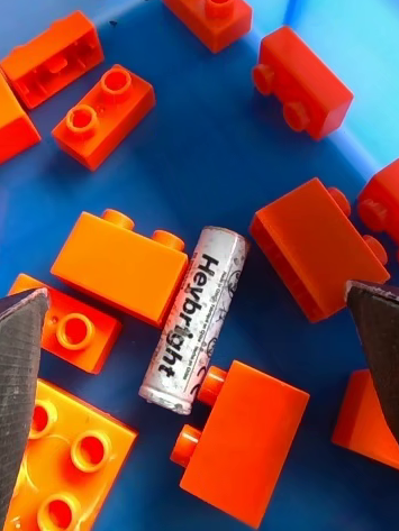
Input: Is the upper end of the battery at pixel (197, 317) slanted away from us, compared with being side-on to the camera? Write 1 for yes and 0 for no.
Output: 1
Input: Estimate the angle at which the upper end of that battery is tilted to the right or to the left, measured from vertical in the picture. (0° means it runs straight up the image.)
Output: Right by 21°
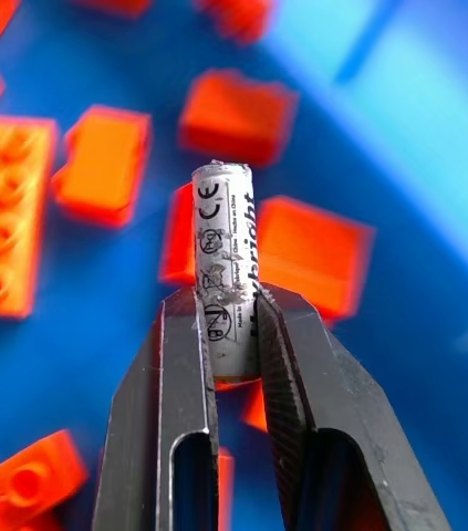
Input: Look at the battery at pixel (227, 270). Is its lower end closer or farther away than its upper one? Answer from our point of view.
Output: Closer
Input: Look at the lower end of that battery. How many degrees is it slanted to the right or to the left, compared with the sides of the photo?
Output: Right by 2°
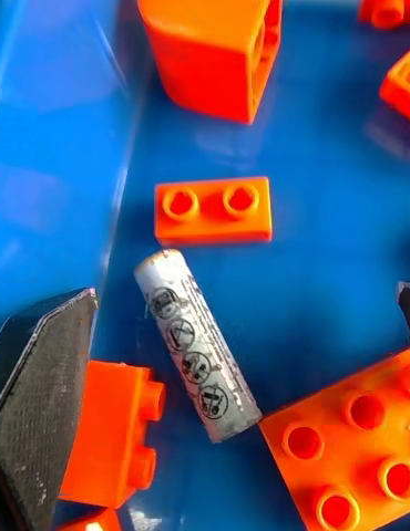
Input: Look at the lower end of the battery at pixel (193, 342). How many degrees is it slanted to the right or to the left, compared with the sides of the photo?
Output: Right by 25°
